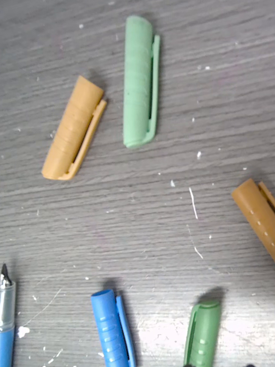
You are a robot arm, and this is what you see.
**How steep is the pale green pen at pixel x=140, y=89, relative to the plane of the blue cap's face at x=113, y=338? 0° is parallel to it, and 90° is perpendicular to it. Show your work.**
Ends: upper x=143, y=17; lower x=138, y=149
Axis, lower to upper (right, down, forward): (0.07, -1.00, -0.01)
Other normal: (0.10, -0.15, -0.98)
Result: 9°.

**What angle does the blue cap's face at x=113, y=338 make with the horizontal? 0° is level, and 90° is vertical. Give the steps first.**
Normal (right, down, forward): (0.10, -0.15, -0.98)
Up: (-0.49, -0.02, -0.87)
Result: 36°.

